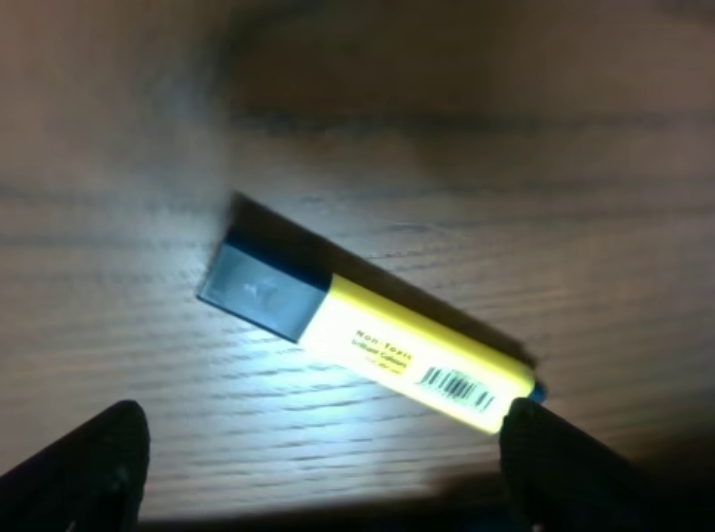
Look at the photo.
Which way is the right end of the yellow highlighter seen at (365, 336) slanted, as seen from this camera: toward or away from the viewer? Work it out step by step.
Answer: Ends: right (536, 414); left (211, 266)
Axis, left to right (right, down, forward): (0.86, 0.42, 0.27)
Result: away
